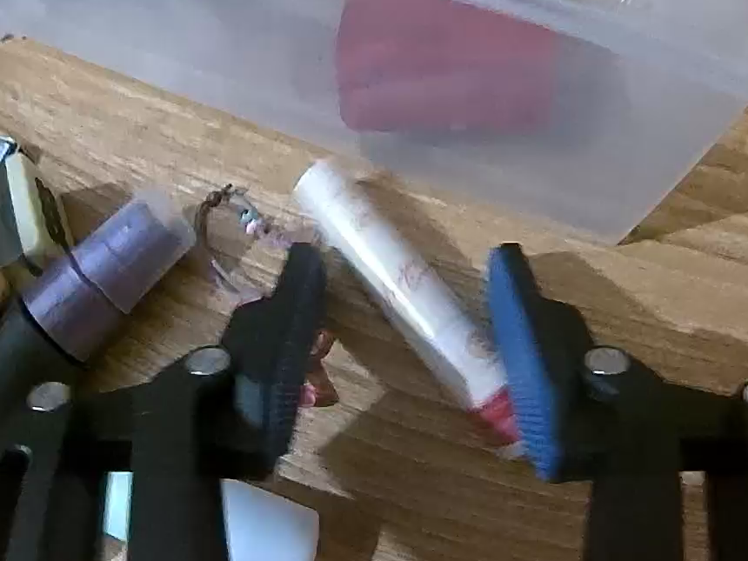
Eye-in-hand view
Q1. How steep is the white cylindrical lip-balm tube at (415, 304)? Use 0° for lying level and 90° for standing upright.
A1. 2°.

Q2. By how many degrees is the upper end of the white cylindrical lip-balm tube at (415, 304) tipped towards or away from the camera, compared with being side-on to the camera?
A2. Away by 12°.

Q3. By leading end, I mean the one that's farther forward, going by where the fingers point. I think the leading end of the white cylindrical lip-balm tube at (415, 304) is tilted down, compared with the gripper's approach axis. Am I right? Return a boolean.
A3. False

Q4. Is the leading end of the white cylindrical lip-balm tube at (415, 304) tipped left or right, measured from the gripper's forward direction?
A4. Left.

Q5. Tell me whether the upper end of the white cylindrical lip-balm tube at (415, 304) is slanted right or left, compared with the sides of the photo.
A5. Left.

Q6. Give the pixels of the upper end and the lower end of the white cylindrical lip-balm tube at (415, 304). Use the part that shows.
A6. (311, 166) and (523, 436)

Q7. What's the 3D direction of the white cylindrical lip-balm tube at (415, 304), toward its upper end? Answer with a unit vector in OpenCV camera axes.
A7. [-0.57, -0.78, 0.26]

